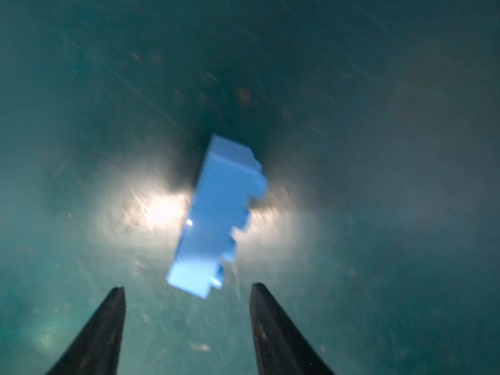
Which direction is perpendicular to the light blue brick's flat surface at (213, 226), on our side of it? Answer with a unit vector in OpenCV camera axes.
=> (0.11, 0.41, -0.90)
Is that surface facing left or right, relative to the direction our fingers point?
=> left
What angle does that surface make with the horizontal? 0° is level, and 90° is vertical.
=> 1°
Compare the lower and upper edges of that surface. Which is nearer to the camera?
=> upper
